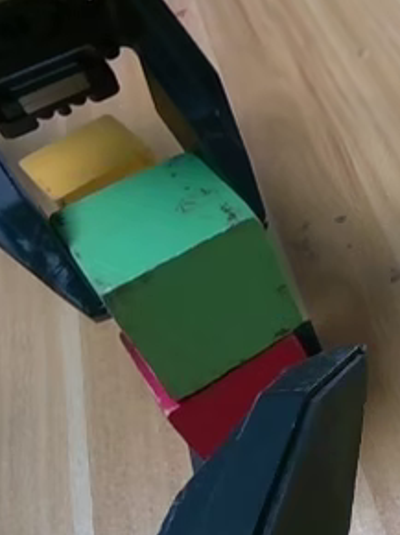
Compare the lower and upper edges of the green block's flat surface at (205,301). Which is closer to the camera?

The upper edge

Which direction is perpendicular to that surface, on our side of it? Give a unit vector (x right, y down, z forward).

x=0.33, y=0.45, z=-0.83

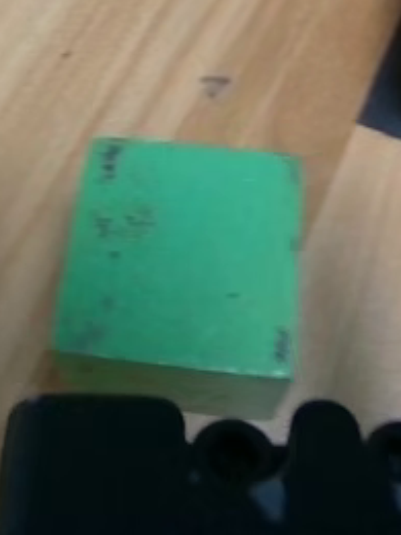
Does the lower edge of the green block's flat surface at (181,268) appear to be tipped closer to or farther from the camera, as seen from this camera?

Closer to the camera

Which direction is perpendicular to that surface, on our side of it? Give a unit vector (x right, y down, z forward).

x=0.01, y=-0.33, z=-0.94

